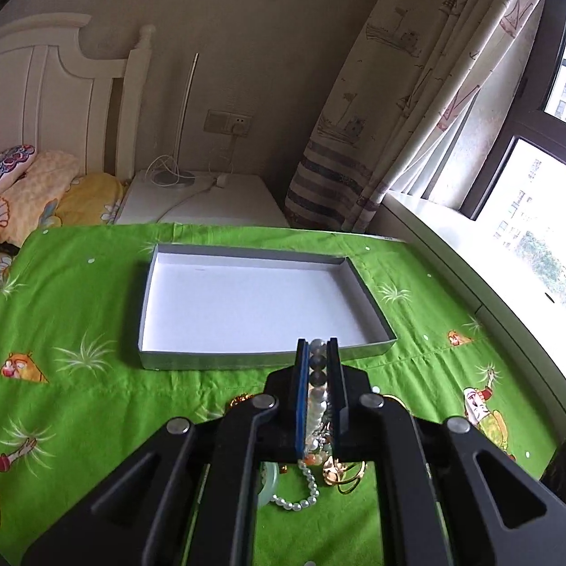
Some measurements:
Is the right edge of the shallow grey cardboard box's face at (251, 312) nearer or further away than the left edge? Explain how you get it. Normal (right, down, forward): x=0.25, y=-0.73, z=-0.64
Result: Further away.
